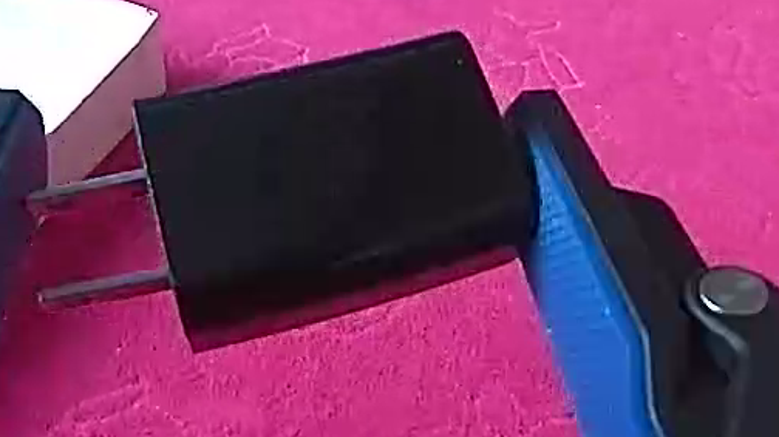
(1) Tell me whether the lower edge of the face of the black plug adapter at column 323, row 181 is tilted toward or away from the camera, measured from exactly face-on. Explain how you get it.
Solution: Normal (right, down, forward): (0.11, -0.27, -0.96)
Result: Toward
